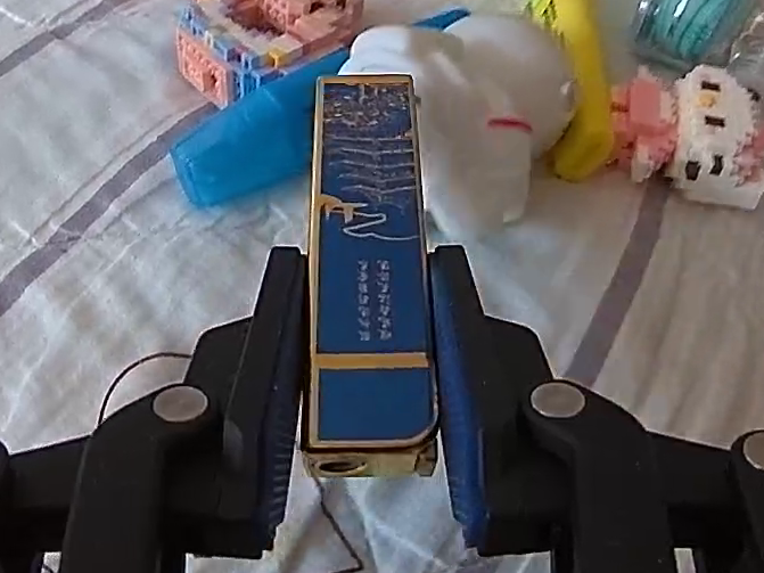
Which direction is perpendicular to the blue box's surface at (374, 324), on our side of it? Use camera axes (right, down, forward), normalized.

(0.00, -0.55, -0.84)

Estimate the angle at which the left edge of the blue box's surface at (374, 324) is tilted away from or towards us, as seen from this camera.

away by 1°

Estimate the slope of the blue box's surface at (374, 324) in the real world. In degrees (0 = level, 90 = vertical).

3°

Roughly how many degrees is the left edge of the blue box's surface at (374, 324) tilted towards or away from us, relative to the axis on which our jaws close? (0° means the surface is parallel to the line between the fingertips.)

away by 2°

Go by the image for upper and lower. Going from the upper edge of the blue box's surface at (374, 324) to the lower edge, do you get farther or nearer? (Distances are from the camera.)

nearer

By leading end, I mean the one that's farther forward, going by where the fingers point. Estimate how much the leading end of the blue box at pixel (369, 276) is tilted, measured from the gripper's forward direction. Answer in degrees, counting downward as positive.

-26

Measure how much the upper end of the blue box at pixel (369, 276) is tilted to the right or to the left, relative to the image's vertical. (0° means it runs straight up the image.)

left by 1°

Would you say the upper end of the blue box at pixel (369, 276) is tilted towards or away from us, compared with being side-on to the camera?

away

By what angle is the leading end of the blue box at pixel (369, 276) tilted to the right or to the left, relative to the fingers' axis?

0°

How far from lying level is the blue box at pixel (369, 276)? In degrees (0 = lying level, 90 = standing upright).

1°

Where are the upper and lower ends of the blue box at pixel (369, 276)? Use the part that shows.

(365, 75) and (372, 475)

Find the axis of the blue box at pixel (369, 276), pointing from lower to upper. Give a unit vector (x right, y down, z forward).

(-0.03, -0.84, 0.54)

